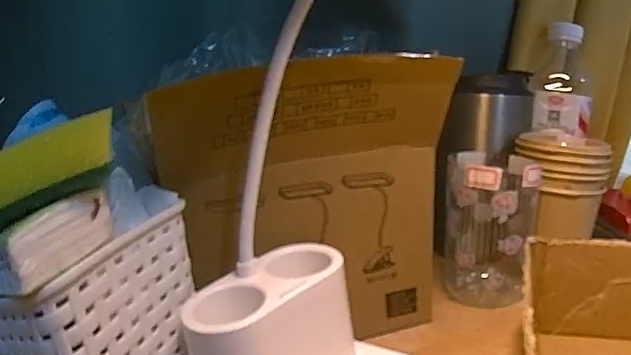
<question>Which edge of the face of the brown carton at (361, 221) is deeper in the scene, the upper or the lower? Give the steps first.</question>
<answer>Normal (right, down, forward): (0.18, 0.15, -0.97)
Result: the lower edge</answer>
